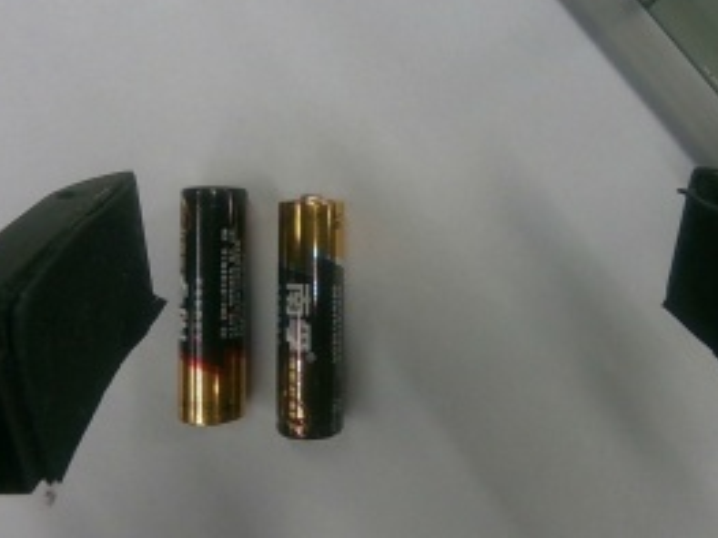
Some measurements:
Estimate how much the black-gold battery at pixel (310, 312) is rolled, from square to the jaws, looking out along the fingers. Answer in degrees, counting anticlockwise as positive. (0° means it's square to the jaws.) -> 3
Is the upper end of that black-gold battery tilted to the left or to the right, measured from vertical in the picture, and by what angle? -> to the left by 2°
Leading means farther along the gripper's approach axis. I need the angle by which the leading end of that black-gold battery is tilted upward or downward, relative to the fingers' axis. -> upward by 69°
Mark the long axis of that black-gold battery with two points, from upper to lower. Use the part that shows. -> (306, 195) and (315, 437)
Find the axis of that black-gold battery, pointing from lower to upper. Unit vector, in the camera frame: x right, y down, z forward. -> [-0.04, -1.00, -0.05]
